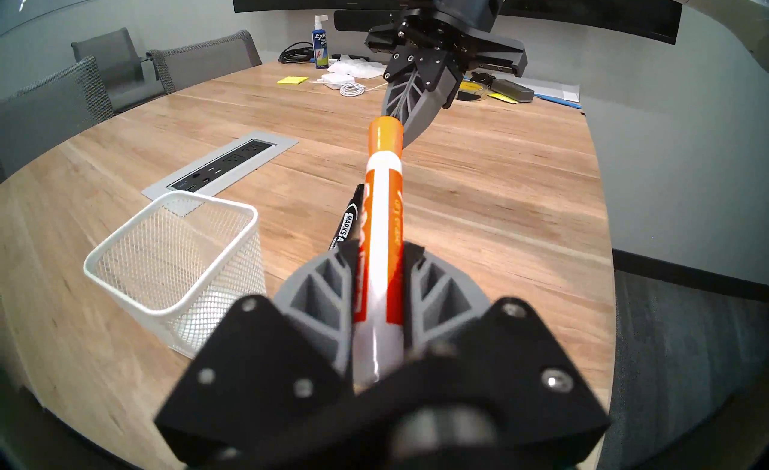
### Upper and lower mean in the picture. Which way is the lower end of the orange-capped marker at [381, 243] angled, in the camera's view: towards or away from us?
Towards

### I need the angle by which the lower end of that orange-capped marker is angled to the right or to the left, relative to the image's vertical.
3 deg left

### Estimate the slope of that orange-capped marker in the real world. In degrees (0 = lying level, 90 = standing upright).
16 deg

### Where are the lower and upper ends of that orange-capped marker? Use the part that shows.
[375, 386] and [387, 116]

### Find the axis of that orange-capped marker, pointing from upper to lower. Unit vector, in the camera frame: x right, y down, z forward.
(-0.03, 0.87, -0.49)

